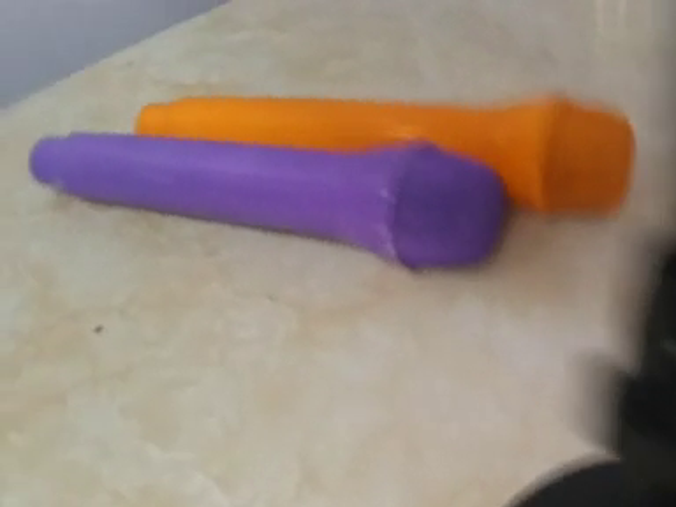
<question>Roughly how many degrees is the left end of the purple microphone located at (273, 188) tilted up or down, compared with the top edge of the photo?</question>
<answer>7 degrees up</answer>
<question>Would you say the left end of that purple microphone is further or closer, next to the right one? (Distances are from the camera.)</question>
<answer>further</answer>
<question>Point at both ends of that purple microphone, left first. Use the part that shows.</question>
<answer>(30, 161) and (505, 221)</answer>
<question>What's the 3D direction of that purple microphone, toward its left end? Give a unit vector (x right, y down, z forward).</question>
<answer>x=-0.83, y=-0.14, z=0.53</answer>
